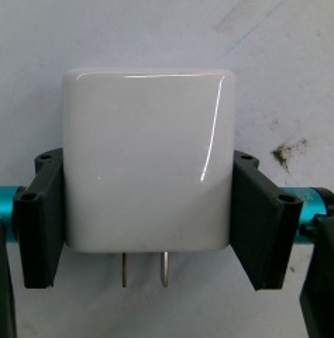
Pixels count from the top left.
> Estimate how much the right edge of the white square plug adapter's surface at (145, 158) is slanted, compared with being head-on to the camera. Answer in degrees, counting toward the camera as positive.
-6
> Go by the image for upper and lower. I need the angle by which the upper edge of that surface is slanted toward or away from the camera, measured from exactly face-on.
toward the camera by 6 degrees
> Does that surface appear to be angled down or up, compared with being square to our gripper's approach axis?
up
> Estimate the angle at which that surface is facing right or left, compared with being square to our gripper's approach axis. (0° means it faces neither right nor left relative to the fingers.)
0 degrees
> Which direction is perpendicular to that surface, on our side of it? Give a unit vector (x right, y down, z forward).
x=0.17, y=0.14, z=-0.98
